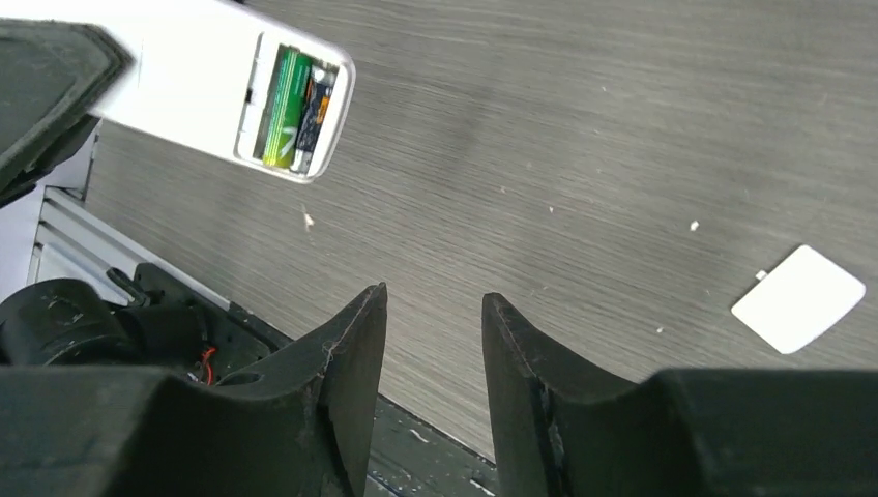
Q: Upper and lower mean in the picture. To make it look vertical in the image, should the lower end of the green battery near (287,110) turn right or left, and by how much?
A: turn it 11° right
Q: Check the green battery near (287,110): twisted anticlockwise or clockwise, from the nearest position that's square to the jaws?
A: clockwise
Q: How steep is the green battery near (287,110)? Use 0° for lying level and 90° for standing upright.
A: 12°
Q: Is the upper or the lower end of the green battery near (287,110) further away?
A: lower
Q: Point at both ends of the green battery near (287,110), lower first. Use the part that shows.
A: (276,166) and (299,50)
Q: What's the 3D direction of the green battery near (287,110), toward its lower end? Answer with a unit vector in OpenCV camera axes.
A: [-0.33, 0.86, 0.40]
